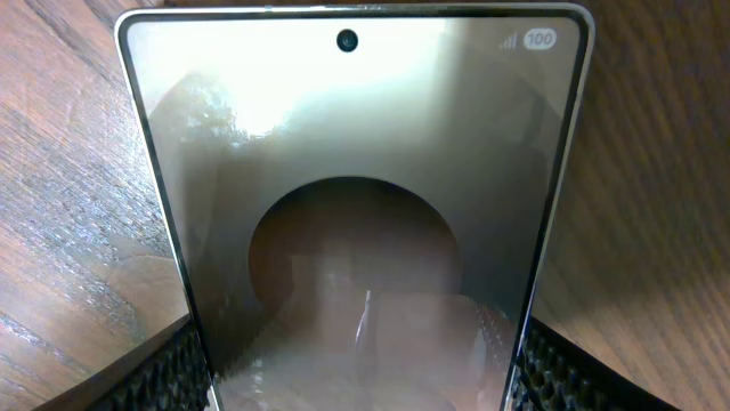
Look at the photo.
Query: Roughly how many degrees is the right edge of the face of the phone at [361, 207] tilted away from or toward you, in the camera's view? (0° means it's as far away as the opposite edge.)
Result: toward by 3°
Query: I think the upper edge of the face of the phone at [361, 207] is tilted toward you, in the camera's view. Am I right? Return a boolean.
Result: true
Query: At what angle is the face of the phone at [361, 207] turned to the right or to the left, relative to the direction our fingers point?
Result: left by 2°
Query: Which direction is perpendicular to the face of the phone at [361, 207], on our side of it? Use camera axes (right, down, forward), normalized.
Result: x=-0.04, y=0.40, z=-0.91
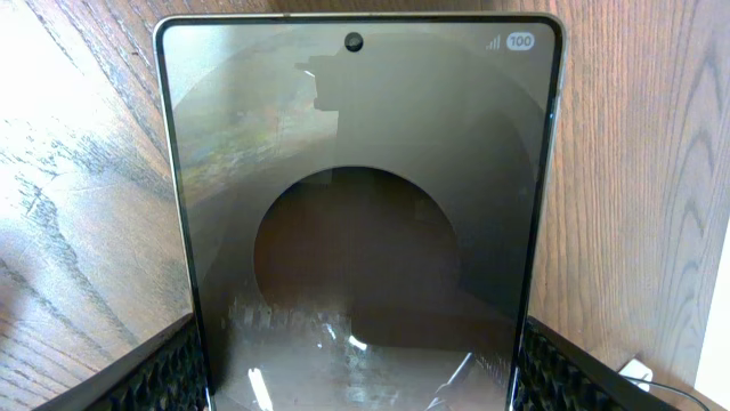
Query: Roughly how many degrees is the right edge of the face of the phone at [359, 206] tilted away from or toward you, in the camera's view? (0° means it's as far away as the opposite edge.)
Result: toward by 3°
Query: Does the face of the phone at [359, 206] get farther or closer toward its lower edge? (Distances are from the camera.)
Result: farther
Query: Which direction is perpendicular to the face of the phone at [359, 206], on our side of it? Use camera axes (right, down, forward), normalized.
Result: x=-0.03, y=0.30, z=-0.95
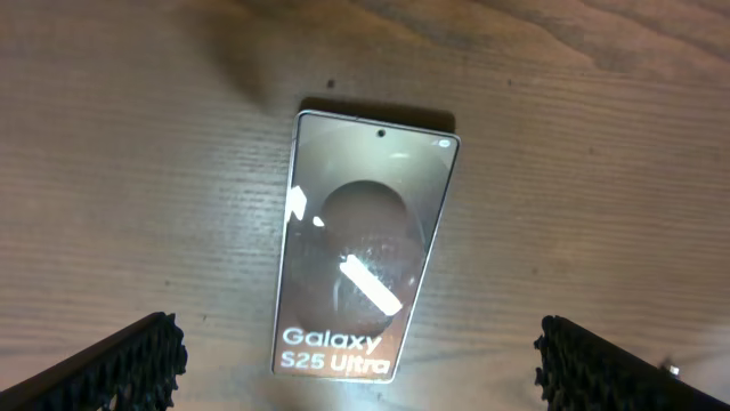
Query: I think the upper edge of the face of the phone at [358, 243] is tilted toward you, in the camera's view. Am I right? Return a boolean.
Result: true
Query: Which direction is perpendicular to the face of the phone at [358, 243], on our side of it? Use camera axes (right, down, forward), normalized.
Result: x=0.09, y=0.41, z=-0.91
